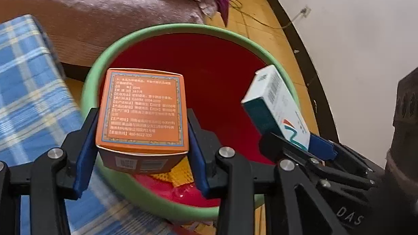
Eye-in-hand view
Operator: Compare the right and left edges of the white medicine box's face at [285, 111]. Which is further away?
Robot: right
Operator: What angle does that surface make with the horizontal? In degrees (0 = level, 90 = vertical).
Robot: 26 deg
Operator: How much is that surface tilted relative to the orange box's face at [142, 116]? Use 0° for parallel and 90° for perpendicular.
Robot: 26 deg
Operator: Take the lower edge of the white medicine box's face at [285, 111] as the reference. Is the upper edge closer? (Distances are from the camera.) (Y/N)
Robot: N
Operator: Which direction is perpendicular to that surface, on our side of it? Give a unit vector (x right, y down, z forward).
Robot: (0.69, -0.19, -0.70)
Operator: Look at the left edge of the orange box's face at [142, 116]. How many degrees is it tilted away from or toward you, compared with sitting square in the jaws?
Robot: 4 deg toward
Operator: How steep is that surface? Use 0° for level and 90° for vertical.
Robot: 6 deg
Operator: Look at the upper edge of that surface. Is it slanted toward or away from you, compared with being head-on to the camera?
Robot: away
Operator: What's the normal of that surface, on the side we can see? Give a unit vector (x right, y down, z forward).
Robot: (0.34, -0.42, -0.84)
